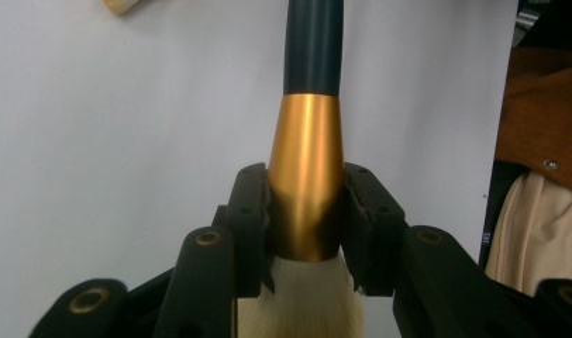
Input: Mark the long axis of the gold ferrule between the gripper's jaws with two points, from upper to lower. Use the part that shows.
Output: (311, 94) and (303, 261)
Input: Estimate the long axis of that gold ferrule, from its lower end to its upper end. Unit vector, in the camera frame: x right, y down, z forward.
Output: x=0.04, y=-1.00, z=-0.04
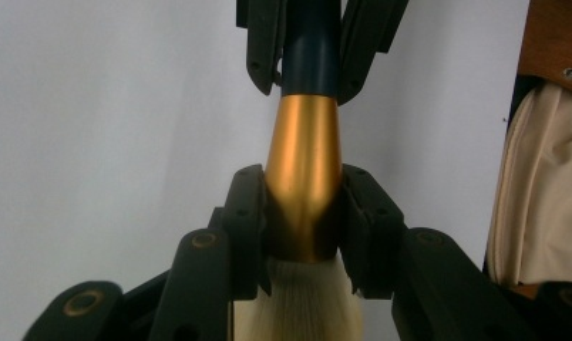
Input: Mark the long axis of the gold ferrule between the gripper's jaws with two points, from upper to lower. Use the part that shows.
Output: (301, 95) and (303, 262)
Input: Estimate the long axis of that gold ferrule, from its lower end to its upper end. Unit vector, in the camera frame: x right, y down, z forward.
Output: x=-0.01, y=-1.00, z=0.07
